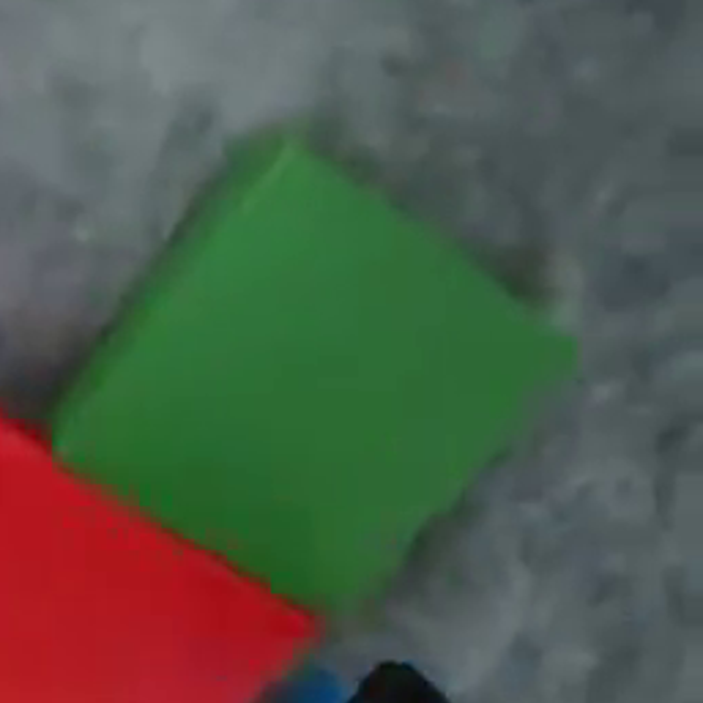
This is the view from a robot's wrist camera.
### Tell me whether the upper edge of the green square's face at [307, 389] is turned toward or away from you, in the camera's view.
Toward.

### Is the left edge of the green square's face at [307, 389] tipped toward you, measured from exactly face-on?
Yes.

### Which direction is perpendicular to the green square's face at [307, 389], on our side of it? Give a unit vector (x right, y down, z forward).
[0.35, 0.34, -0.87]

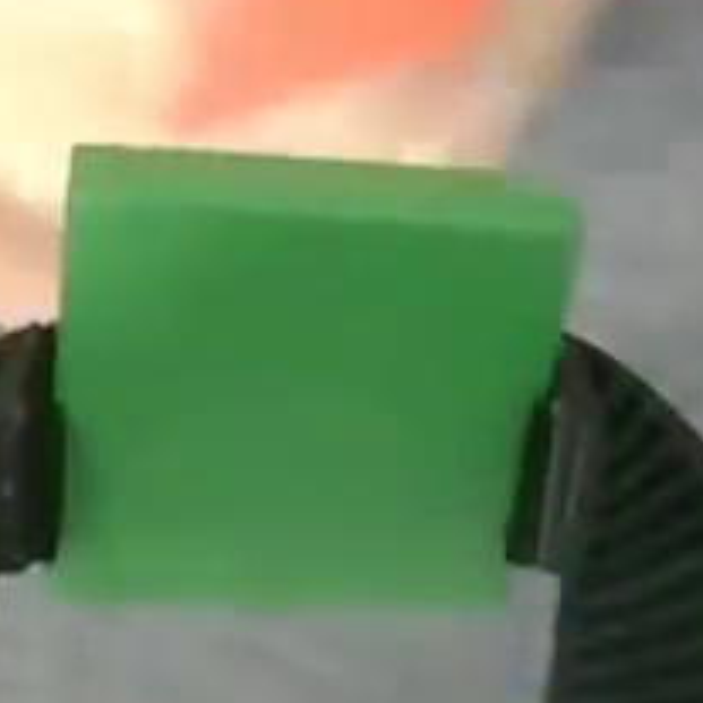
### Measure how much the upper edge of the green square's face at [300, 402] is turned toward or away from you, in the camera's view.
Toward by 25 degrees.

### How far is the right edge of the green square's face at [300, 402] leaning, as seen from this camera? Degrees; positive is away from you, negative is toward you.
7

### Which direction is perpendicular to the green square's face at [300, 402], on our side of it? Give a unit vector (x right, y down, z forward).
[0.14, 0.39, -0.91]

